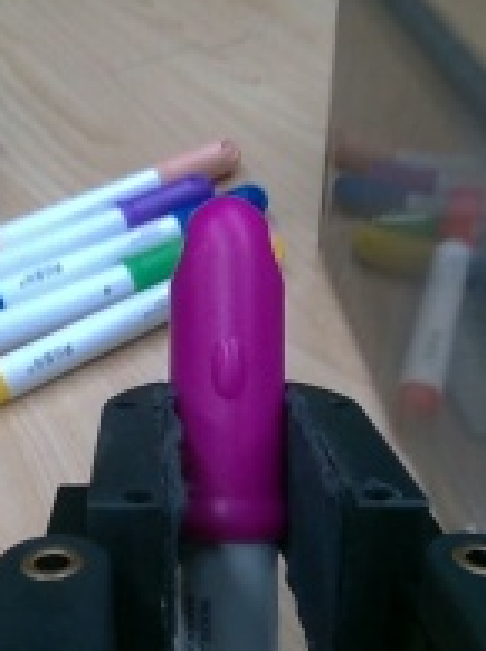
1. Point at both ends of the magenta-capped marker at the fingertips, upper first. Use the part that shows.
228,199 and 231,542
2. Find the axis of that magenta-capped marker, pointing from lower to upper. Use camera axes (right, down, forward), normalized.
(-0.02, -0.95, 0.32)
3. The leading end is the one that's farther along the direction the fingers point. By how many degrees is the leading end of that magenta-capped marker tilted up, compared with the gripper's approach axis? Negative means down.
59
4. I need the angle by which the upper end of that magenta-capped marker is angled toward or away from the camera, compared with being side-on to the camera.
16° away from the camera
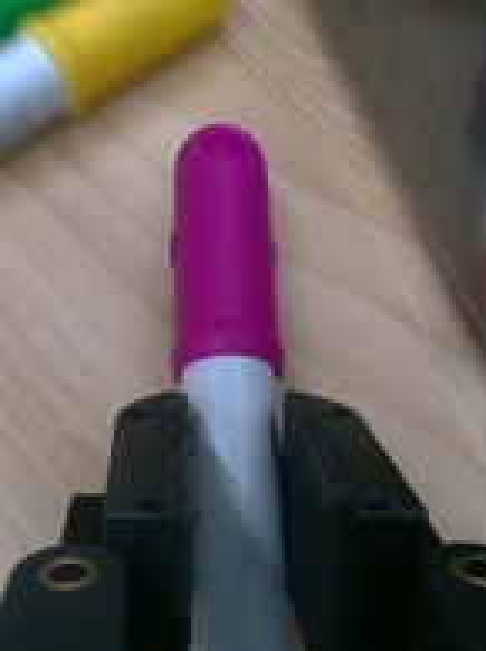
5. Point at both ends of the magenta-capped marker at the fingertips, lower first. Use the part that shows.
231,377 and 212,125
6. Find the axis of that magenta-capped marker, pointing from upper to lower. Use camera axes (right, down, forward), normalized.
(0.08, 0.90, -0.44)
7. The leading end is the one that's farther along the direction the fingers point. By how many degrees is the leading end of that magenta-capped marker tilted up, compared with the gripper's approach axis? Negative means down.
52
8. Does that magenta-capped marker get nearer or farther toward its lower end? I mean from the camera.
Nearer
